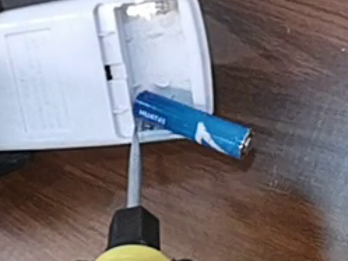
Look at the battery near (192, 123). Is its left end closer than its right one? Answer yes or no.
no

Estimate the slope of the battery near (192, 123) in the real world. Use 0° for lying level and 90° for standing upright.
1 deg

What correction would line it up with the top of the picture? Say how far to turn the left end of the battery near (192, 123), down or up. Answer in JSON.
{"turn": "down", "degrees": 21}

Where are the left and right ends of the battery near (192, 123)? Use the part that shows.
(134, 101) and (249, 145)

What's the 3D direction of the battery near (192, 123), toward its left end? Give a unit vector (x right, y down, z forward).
x=-0.86, y=-0.35, z=0.37

